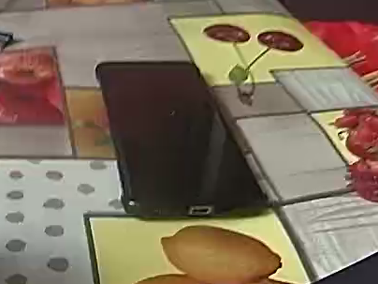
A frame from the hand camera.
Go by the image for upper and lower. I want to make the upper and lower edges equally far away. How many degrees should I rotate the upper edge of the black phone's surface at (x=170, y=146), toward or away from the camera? turn it toward the camera by 58 degrees
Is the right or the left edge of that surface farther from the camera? right
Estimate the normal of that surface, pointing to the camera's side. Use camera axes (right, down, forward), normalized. x=0.10, y=-0.85, z=-0.52
